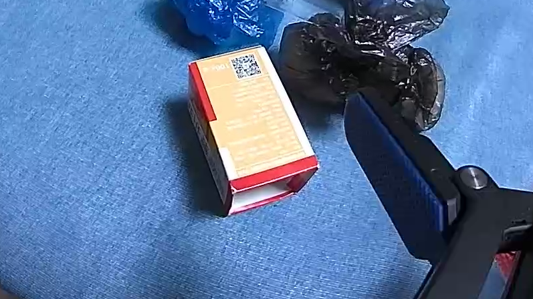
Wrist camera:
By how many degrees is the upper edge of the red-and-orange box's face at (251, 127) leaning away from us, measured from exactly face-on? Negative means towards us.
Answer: 28
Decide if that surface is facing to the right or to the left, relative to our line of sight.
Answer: Right.
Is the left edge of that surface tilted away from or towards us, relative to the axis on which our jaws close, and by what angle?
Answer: Away by 1 degree.
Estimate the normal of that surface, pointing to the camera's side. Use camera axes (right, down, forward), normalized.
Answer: [0.19, -0.42, -0.89]
